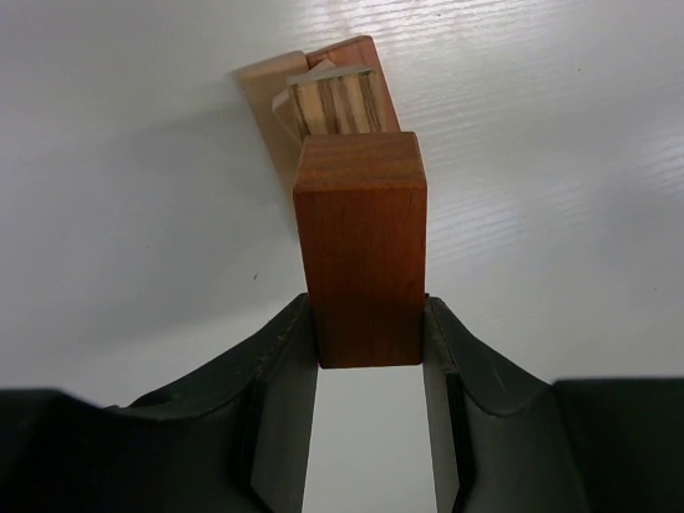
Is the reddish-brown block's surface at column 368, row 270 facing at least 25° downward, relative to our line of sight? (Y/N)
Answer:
Y
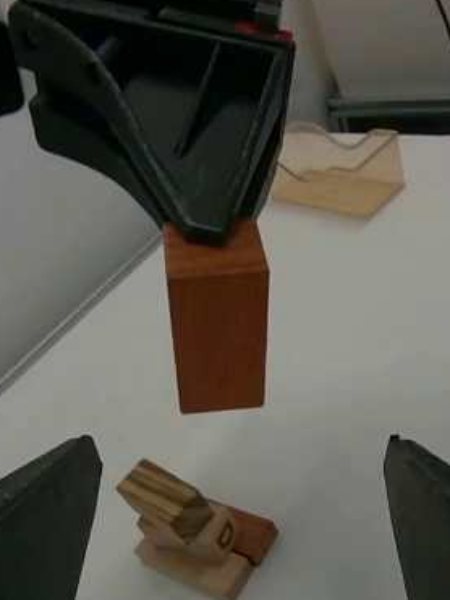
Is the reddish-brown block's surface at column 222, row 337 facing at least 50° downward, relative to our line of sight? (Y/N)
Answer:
N
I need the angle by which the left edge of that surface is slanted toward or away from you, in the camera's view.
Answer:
Toward by 6°
